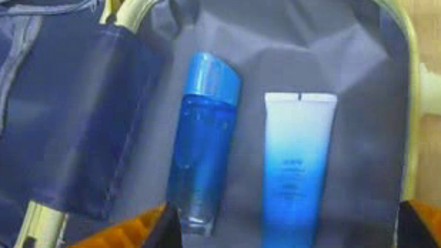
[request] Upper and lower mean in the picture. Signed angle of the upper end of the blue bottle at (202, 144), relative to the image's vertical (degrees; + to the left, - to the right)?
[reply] -9
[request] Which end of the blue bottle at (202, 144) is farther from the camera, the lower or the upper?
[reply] Upper
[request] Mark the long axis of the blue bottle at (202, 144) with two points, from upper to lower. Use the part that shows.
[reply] (217, 55) and (189, 232)
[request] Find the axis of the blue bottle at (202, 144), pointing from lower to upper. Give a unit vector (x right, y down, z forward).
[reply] x=0.13, y=-0.96, z=0.24
